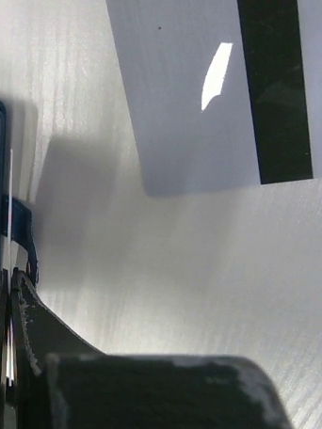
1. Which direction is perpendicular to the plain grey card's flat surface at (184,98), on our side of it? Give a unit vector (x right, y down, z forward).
[-0.27, 0.33, -0.90]
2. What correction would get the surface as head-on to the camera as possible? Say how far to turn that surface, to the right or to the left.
turn it 13° right
